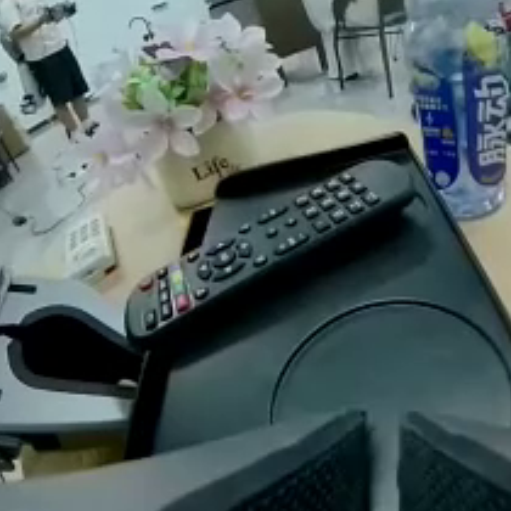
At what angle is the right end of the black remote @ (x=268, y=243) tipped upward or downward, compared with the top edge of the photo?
30 degrees up
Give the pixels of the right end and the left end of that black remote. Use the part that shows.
(x=405, y=167) and (x=123, y=329)
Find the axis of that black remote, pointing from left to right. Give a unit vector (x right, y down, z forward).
x=0.87, y=-0.50, z=-0.01
